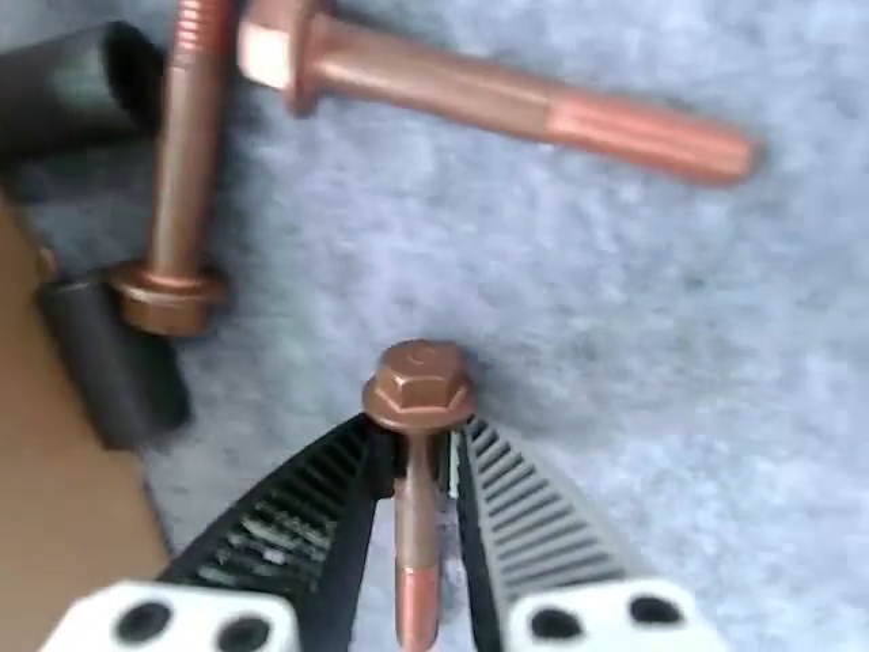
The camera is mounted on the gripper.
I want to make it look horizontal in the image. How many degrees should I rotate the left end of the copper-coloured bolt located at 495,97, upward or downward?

Turn it 14 degrees down

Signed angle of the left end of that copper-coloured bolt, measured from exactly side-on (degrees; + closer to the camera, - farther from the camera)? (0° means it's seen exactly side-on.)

0

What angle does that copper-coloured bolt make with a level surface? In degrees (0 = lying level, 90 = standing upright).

5 degrees

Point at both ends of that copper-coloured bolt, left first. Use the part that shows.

239,33 and 754,161

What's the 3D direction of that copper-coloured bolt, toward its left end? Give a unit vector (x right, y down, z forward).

(-0.97, -0.25, 0.01)

